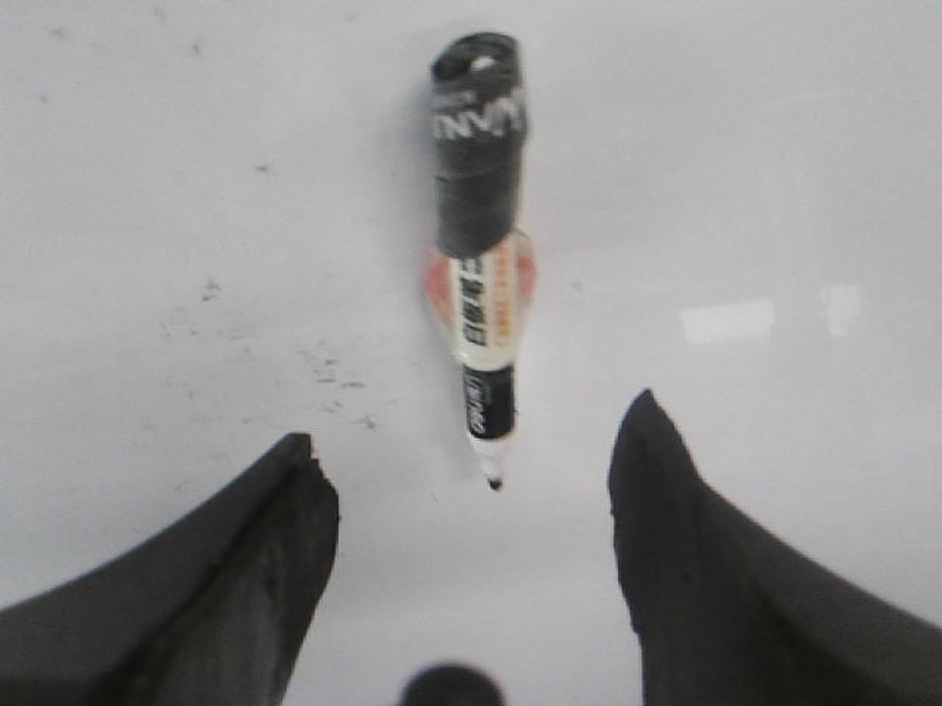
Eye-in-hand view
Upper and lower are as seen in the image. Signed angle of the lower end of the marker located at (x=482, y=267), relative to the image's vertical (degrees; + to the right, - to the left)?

2

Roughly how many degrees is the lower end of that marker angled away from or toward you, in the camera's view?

away by 41°

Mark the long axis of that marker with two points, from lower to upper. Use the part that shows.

(x=492, y=489) and (x=472, y=33)

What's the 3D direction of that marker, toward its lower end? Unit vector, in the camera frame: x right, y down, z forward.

(0.04, 0.73, 0.69)

